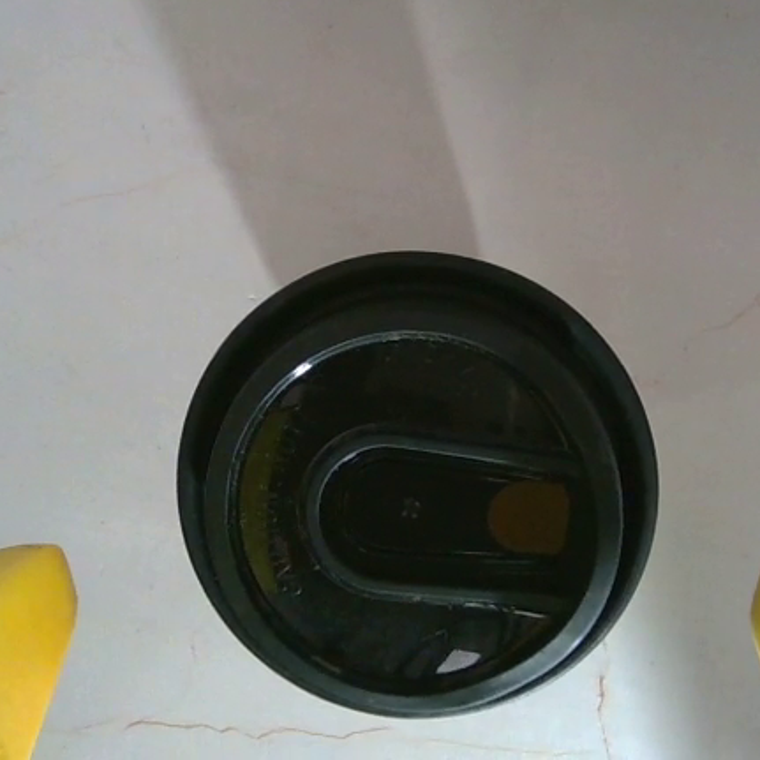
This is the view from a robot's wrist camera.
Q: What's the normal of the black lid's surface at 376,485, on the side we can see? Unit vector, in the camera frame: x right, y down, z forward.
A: x=-0.07, y=0.14, z=-0.99
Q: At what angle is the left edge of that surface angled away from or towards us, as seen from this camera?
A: Away by 4 degrees
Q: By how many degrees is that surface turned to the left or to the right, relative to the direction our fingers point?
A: Left by 2 degrees
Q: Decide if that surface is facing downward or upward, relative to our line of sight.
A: Down
